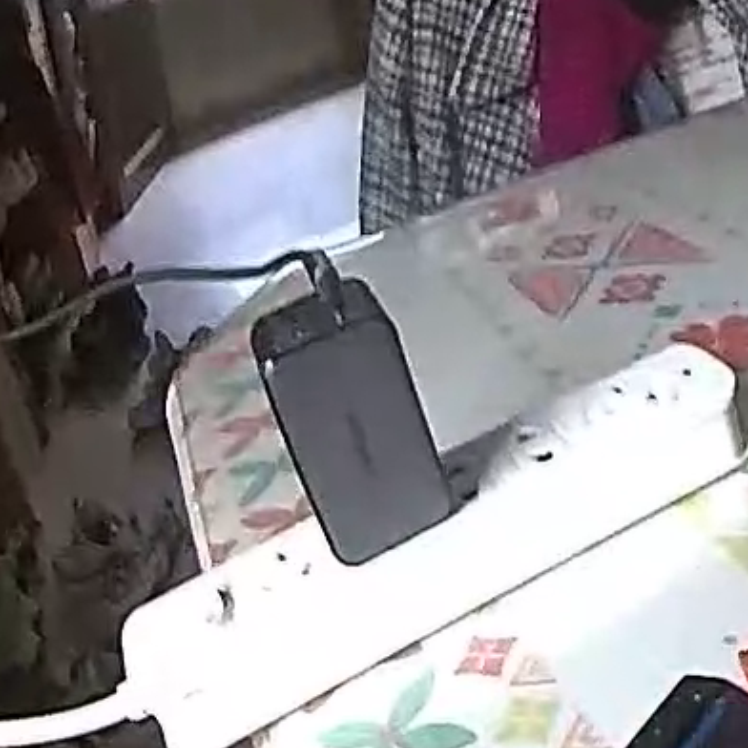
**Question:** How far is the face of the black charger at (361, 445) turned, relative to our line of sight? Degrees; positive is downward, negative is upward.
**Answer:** 22

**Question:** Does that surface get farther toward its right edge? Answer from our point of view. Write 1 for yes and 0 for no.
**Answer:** 1

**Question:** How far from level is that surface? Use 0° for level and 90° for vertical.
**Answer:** 90°

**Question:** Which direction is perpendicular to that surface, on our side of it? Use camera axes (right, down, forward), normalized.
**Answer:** [0.25, 0.32, -0.92]

